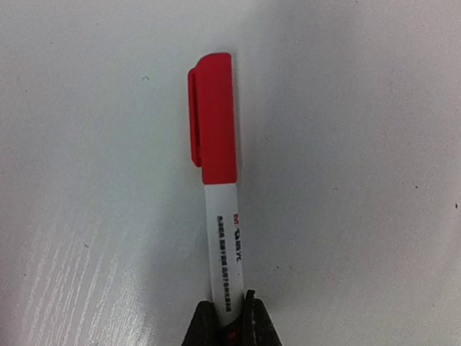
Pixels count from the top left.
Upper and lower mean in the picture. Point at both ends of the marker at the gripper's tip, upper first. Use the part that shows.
203,54 and 236,339

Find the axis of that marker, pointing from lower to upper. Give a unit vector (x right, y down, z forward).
[-0.12, -0.99, 0.11]

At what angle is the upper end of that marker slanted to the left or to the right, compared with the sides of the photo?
6° left

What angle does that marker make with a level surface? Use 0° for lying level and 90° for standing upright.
3°

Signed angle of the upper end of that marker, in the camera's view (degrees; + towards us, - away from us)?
-3

